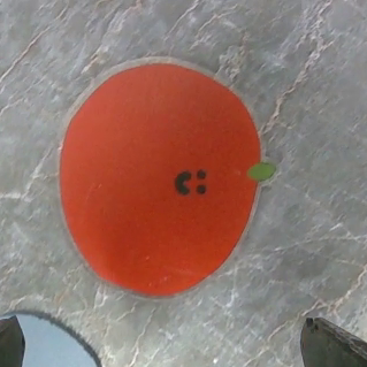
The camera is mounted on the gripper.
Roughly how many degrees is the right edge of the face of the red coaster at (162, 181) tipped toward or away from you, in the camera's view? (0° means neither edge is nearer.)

12° toward me

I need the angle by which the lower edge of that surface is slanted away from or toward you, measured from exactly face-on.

2° toward me

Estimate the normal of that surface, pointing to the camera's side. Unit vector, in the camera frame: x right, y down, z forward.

[-0.16, -0.03, -0.99]

